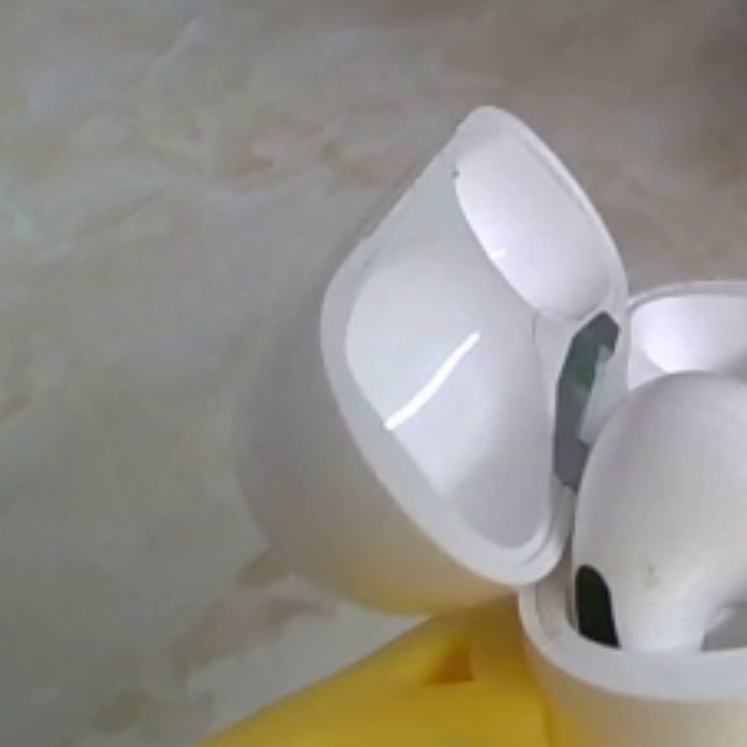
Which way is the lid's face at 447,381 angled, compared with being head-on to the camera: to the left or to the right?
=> To the right
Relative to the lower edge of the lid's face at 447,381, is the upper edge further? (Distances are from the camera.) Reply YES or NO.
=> YES
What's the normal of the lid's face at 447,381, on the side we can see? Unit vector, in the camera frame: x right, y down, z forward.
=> x=0.61, y=-0.44, z=-0.66
